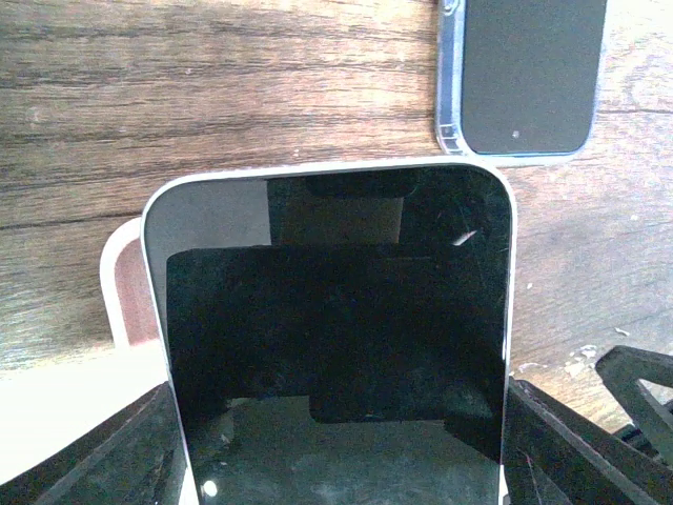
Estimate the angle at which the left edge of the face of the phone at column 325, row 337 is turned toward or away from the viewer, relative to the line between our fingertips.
1 degree away from the viewer
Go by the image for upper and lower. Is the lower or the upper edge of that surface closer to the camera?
the upper edge
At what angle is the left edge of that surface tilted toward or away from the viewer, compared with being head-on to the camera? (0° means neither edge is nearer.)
3 degrees away from the viewer
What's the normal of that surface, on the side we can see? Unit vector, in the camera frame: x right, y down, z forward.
x=-0.02, y=0.24, z=-0.97
